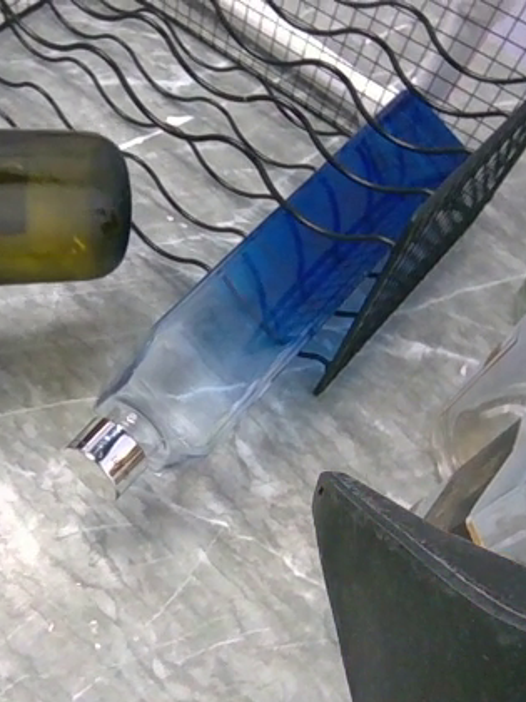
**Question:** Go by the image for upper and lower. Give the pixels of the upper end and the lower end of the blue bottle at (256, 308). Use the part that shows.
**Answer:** (435, 113) and (99, 480)

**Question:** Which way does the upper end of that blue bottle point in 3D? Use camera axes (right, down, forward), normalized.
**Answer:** (0.55, -0.63, 0.55)

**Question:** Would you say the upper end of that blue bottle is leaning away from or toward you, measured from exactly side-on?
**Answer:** away from me

